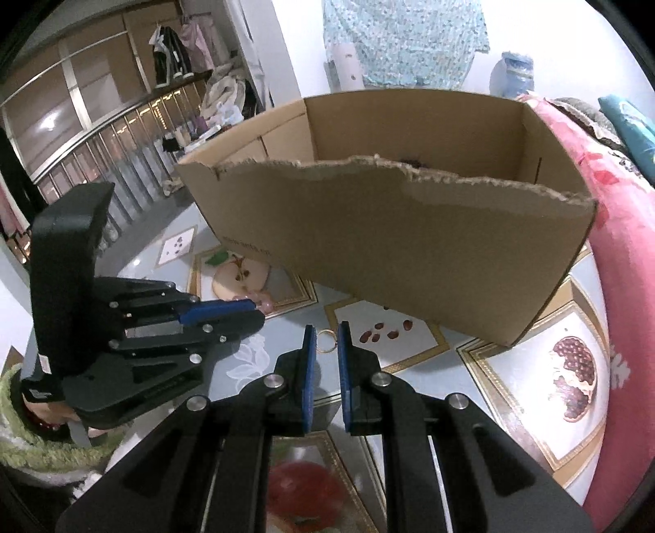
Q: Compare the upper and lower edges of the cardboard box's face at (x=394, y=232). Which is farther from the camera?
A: The lower edge
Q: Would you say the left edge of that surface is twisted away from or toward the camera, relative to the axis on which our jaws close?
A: Away from the camera
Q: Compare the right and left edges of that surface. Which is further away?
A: The left edge
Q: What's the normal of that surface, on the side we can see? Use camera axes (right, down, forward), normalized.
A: x=-0.51, y=0.71, z=-0.49
